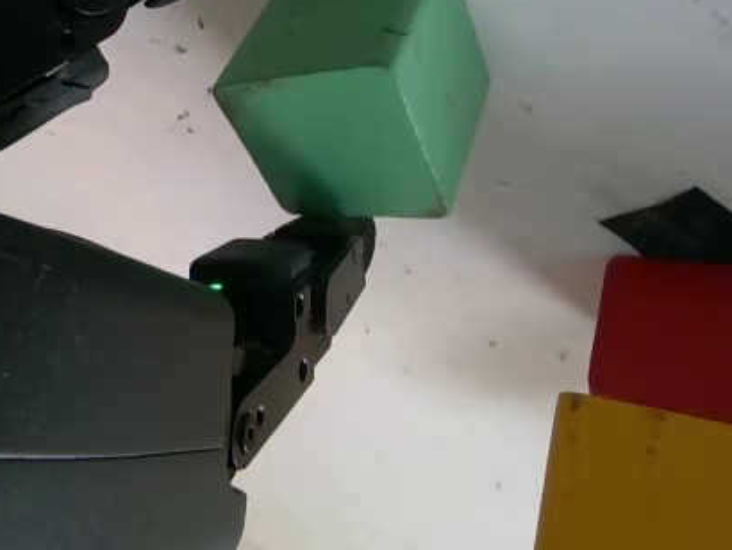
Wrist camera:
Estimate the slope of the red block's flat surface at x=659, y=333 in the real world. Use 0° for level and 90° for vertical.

87 degrees

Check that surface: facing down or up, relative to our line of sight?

Up

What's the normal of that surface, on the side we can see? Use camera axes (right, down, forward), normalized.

[-0.30, -0.59, -0.75]

